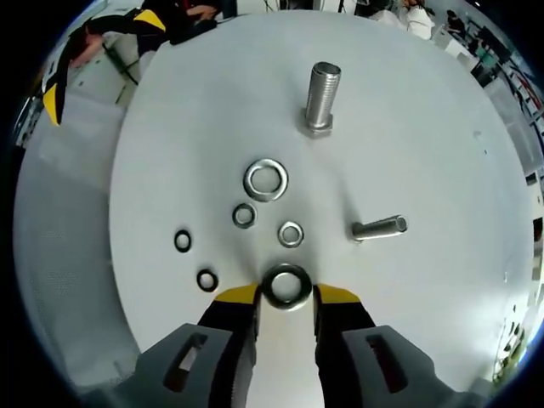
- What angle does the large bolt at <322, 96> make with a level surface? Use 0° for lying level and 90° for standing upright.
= 87 degrees
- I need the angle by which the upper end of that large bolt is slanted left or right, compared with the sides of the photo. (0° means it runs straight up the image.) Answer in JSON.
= {"direction": "right", "degrees": 12}
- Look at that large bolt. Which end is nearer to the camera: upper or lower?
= upper
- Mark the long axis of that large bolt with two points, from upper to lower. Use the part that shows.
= <329, 62> and <314, 131>
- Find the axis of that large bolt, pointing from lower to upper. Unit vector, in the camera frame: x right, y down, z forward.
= [-0.06, -0.28, -0.96]
